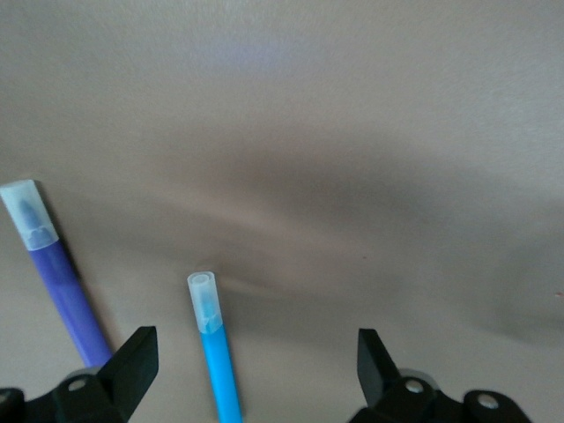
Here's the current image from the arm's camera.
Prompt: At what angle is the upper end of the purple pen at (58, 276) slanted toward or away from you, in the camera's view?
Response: 21° toward.

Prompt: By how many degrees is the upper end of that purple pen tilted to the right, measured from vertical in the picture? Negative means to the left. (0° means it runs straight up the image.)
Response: -26

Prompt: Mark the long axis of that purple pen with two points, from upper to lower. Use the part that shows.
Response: (13, 182) and (101, 365)

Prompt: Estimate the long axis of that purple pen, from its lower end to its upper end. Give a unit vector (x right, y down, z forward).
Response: (-0.18, -0.92, -0.35)

